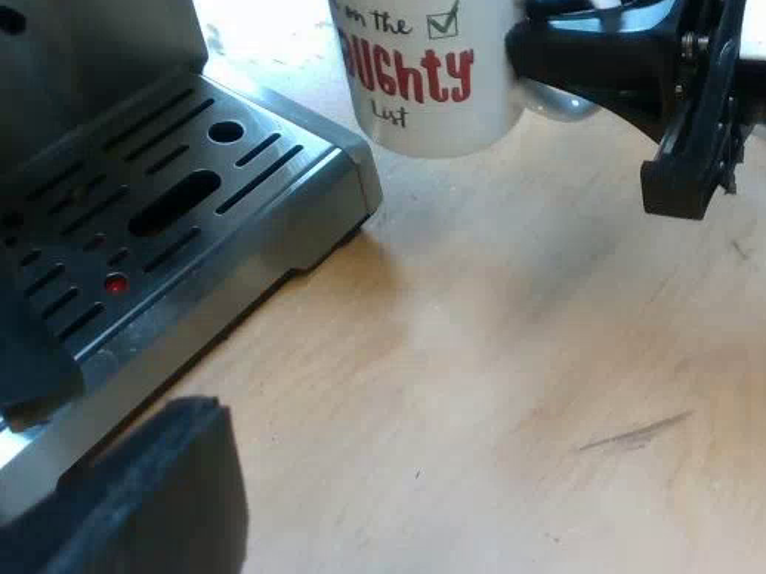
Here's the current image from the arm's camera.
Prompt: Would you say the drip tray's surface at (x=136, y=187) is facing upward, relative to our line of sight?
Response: Yes

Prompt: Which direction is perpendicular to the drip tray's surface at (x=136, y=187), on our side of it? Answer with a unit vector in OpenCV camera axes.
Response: (0.03, -0.64, -0.77)

